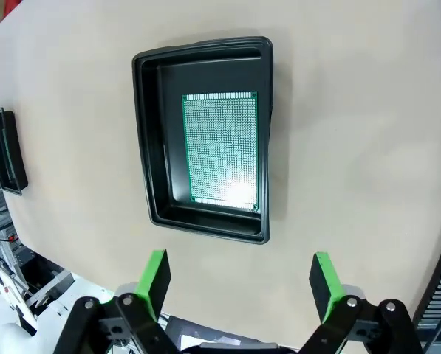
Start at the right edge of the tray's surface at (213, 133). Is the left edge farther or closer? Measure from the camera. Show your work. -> Normal (right, down, forward): [-0.37, 0.33, -0.87]
Result: Farther.
